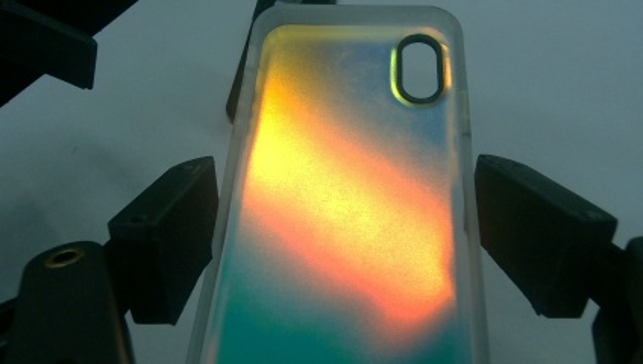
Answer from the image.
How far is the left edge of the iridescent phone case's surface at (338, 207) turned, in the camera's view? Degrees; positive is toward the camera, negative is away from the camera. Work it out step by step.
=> Normal (right, down, forward): (-0.04, -0.31, -0.95)
Result: 0
